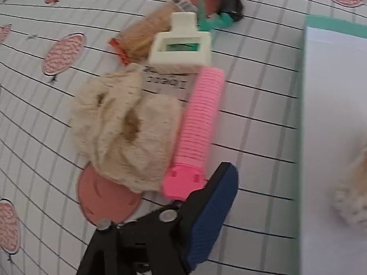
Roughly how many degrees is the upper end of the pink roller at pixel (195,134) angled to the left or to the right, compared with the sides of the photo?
To the right by 13°

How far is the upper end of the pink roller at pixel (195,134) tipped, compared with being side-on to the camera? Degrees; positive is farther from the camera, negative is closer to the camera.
23

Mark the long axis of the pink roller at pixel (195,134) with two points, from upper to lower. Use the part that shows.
(214,67) and (183,202)

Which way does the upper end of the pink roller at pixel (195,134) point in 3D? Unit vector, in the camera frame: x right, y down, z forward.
x=0.25, y=-0.91, z=0.34

